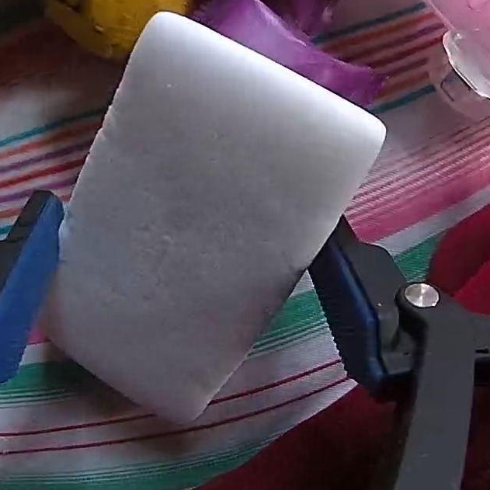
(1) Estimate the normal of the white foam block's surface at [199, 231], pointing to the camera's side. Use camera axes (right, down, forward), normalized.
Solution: x=-0.18, y=0.35, z=-0.92
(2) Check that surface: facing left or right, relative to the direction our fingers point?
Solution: Left
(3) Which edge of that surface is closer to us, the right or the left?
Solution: The right edge
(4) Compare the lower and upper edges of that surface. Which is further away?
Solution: The lower edge
